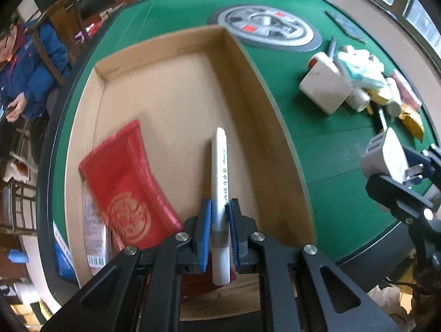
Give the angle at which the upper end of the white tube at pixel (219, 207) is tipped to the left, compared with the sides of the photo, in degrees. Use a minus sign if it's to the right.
1
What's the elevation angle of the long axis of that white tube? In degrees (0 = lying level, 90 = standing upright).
1°
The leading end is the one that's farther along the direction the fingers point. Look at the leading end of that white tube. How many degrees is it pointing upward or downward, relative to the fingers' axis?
up by 55°
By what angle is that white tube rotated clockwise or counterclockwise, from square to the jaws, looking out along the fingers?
CCW by 1°
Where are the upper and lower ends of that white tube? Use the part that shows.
(218, 127) and (221, 285)
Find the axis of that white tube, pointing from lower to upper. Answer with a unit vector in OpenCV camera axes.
(-0.01, -0.95, 0.30)
